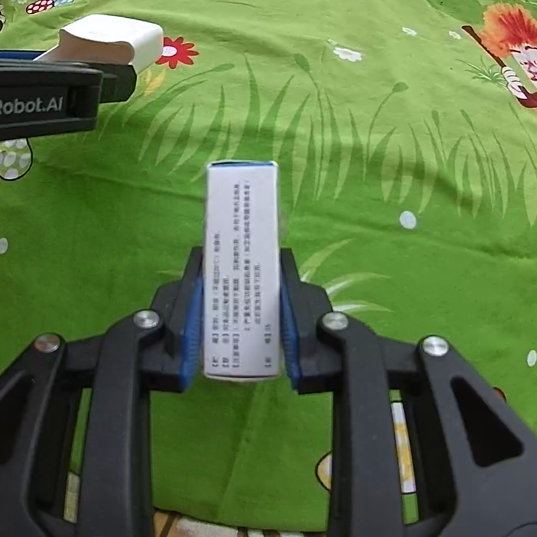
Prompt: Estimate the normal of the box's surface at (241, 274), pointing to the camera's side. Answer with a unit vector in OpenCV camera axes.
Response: x=0.01, y=-0.15, z=-0.99

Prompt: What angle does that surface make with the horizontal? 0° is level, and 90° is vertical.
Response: 4°

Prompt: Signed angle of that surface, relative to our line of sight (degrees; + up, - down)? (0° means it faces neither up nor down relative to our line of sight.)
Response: 7

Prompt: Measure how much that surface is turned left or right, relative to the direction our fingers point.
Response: 5° left

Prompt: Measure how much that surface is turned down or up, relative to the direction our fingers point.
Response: 40° up

